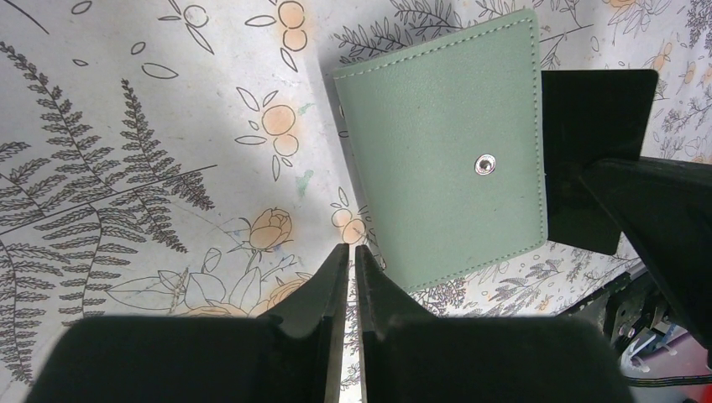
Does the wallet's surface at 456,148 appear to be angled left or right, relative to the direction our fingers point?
Right

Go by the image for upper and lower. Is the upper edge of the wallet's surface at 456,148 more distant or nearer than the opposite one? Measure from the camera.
Nearer

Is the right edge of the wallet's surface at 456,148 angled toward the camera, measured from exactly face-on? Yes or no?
No

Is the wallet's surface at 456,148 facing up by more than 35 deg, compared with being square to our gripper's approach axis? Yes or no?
No

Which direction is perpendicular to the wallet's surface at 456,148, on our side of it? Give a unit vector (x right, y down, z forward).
(0.17, 0.41, -0.90)

